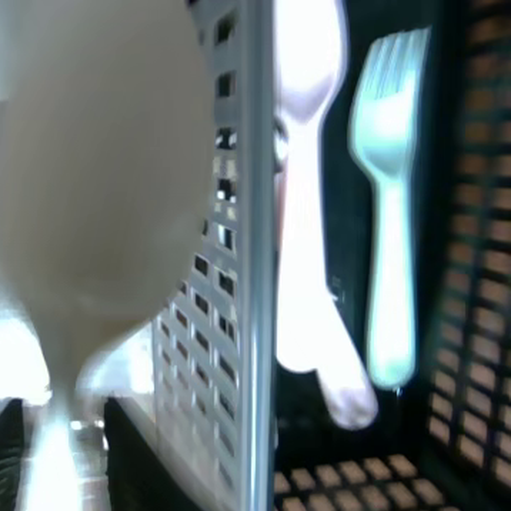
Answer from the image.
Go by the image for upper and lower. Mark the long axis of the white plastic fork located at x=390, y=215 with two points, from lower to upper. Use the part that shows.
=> x=394, y=389 and x=385, y=36
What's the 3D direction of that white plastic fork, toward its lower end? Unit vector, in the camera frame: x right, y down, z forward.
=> [0.09, 0.95, 0.31]
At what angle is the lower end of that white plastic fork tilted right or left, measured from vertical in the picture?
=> 2 degrees right.
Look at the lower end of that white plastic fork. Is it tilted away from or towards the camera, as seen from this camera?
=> Away.
